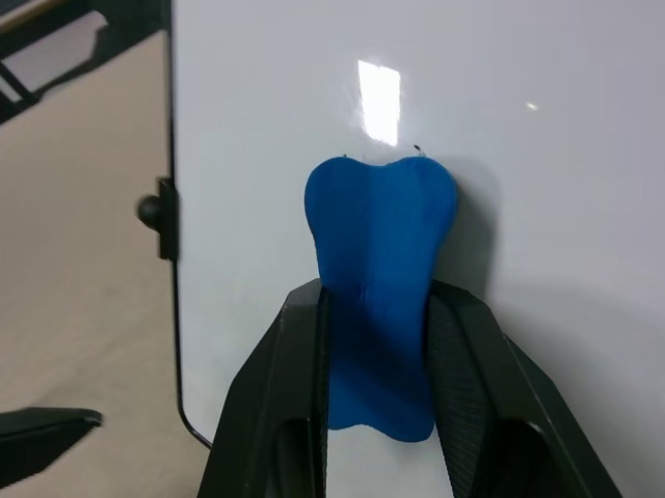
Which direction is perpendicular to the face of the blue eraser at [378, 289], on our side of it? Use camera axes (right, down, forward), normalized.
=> (-0.35, 0.11, -0.93)
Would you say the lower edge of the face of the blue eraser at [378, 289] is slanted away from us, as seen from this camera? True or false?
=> true
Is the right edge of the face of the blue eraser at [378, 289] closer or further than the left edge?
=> closer
